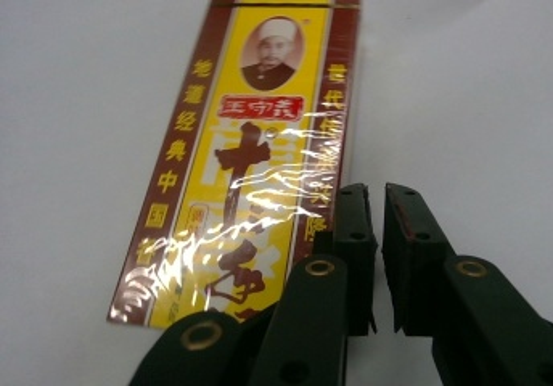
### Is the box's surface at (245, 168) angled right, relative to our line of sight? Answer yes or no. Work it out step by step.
Normal (right, down, forward): (-0.25, -0.34, -0.90)
Result: No.

